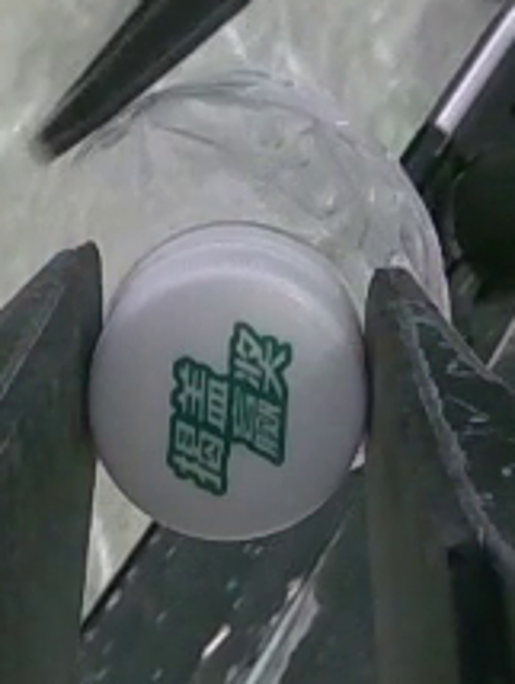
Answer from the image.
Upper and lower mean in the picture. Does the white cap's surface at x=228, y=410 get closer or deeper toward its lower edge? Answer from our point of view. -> Deeper.
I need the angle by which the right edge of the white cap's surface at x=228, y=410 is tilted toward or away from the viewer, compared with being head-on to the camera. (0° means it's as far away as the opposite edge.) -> 1° away.
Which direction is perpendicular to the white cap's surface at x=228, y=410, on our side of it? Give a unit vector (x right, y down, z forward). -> x=0.03, y=0.30, z=-0.95
